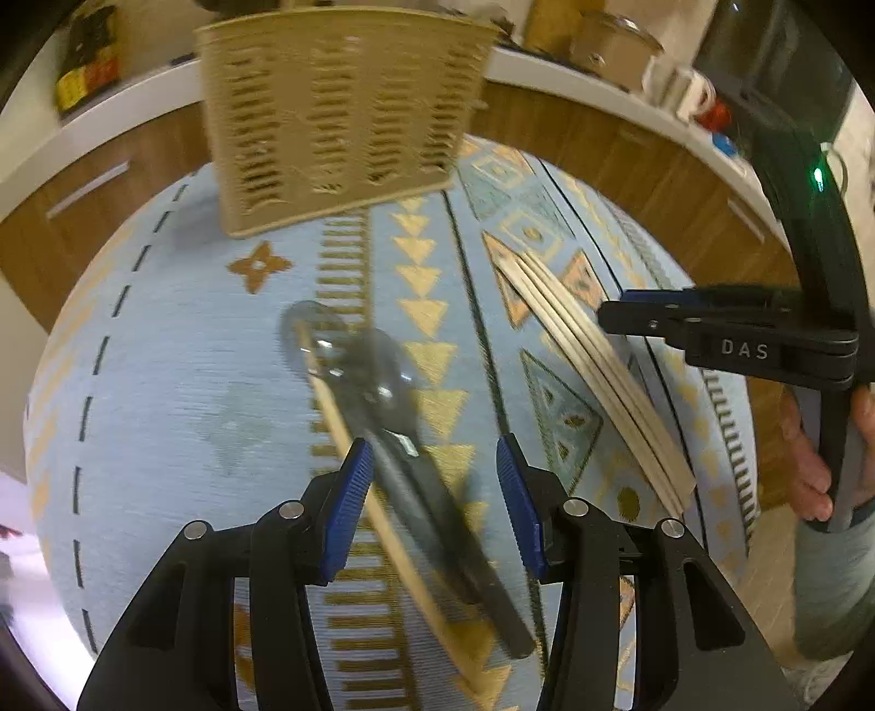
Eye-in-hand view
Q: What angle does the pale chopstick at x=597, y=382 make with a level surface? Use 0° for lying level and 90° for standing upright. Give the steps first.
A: Ends: upper x=500, y=257; lower x=677, y=516
Axis, lower to upper (right, down, forward): [-0.50, -0.79, 0.35]
Up: [0.20, -0.51, -0.84]
Result: 0°
